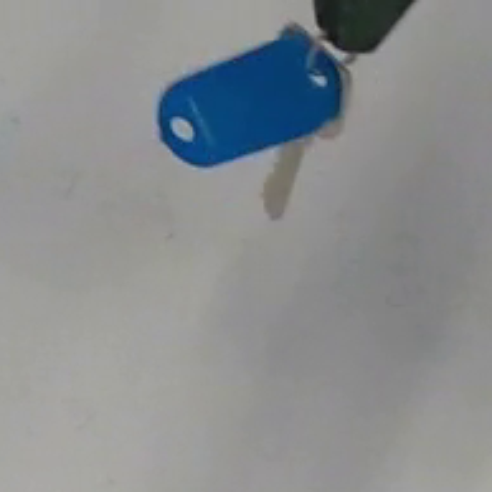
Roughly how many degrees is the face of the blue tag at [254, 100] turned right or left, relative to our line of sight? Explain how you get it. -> Normal (right, down, forward): (-0.34, 0.23, -0.91)
Result: Left by 20°.
